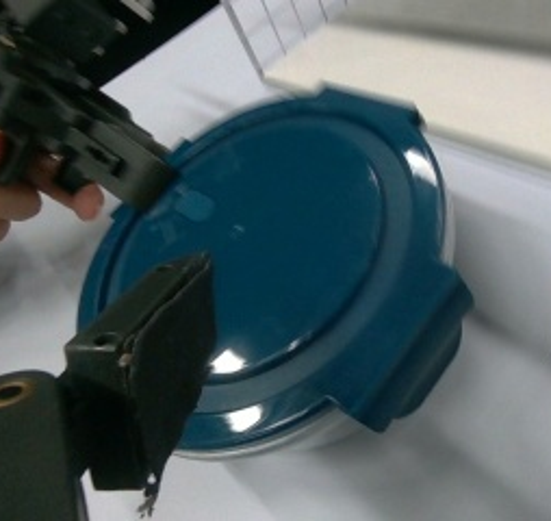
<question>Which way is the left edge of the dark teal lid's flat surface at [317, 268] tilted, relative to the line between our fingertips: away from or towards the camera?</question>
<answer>Away</answer>
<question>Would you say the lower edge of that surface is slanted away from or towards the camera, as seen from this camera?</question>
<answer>Towards</answer>
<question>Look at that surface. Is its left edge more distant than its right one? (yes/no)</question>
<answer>Yes</answer>
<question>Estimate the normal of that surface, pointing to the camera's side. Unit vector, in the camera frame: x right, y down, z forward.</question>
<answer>x=-0.46, y=-0.51, z=-0.73</answer>
